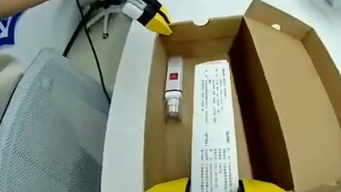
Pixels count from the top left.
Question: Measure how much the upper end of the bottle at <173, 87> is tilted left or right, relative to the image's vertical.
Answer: Right by 3 degrees.

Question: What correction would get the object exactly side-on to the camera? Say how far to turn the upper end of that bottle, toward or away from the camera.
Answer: Turn it toward the camera by 33 degrees.

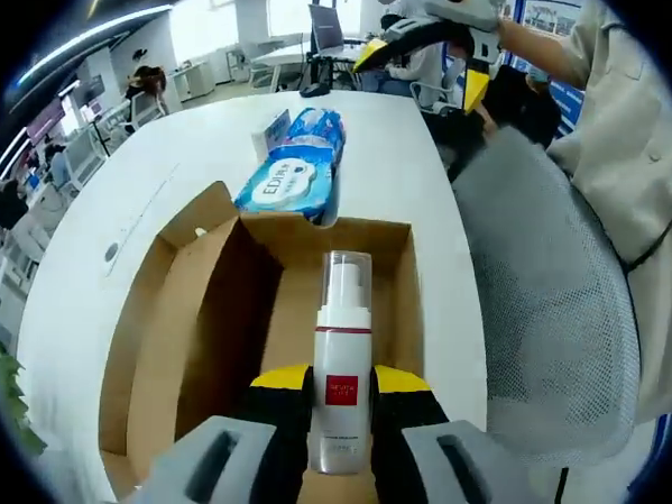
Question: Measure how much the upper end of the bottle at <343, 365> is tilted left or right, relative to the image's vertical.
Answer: Right by 3 degrees.

